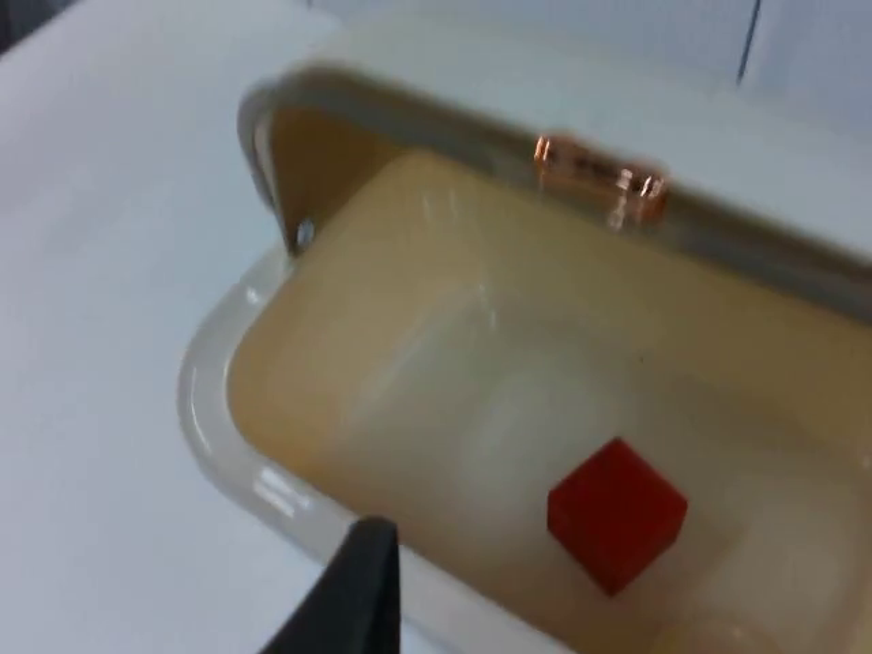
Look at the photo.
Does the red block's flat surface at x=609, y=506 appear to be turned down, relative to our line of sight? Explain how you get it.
Normal (right, down, forward): [-0.10, -0.50, -0.86]
Result: Nope
